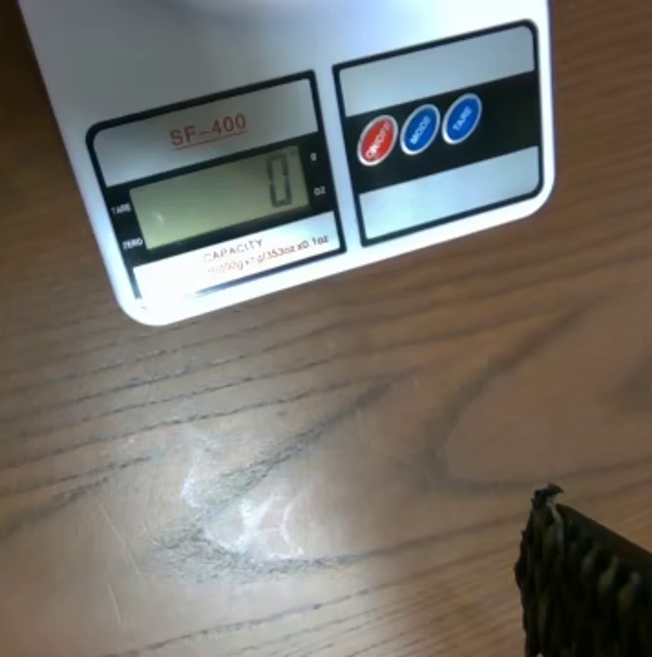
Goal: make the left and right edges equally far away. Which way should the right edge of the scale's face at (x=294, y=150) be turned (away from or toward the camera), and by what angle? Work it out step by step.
Normal (right, down, forward): [0.33, 0.31, -0.89]
Result: turn it 17 degrees toward the camera
